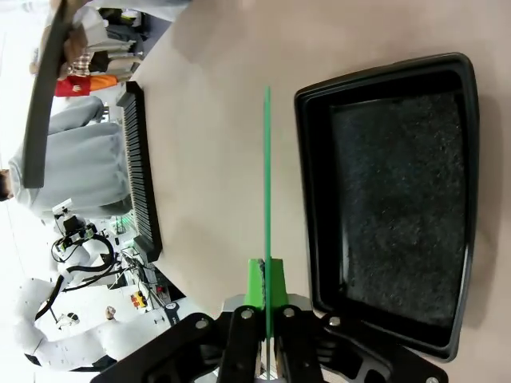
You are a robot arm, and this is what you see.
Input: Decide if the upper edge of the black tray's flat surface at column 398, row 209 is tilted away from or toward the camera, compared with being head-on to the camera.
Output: Toward.
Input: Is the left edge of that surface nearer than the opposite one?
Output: Nope.
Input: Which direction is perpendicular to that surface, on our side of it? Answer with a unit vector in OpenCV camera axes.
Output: (-0.82, 0.15, -0.55)
